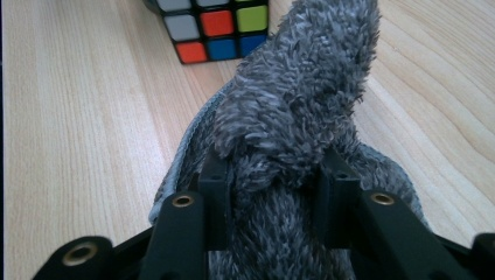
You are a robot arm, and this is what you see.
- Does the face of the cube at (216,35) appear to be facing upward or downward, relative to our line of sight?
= Down.
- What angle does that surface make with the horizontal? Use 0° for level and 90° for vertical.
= 81 deg.
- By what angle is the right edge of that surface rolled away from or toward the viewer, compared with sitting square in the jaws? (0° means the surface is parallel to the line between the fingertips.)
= Away by 7 deg.
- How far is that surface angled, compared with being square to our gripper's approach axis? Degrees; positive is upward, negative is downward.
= -39
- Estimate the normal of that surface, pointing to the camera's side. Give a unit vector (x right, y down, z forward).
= x=0.12, y=0.82, z=-0.56
